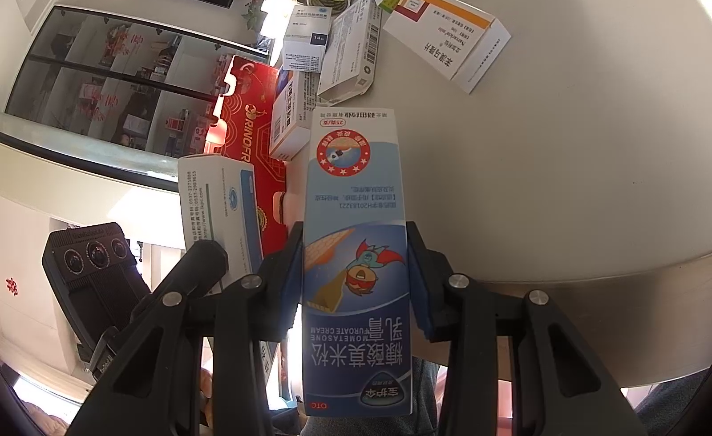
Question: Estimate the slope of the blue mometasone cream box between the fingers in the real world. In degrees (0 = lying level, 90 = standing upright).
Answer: 7 degrees

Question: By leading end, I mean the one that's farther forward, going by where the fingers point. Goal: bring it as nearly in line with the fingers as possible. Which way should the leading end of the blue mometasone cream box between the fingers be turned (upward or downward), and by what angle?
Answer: Turn it 45 degrees down

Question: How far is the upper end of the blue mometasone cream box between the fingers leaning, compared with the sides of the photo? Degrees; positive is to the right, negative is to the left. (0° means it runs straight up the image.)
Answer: 0

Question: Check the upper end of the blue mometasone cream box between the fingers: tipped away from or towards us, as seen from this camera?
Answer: Away

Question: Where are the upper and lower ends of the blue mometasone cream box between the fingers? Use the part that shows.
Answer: [355, 107] and [354, 417]

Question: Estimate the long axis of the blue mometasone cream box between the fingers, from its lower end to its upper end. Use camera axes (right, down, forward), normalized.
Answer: [0.00, -0.96, 0.30]

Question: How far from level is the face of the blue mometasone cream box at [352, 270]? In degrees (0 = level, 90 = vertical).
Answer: 53 degrees

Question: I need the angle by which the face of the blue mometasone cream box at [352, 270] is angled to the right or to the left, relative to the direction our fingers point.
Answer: 3 degrees left

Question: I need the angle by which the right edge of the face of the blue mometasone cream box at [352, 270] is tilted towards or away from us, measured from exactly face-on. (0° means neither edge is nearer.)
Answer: 2 degrees towards

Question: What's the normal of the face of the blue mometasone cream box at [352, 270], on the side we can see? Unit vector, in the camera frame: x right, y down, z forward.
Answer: [-0.02, -0.29, -0.96]

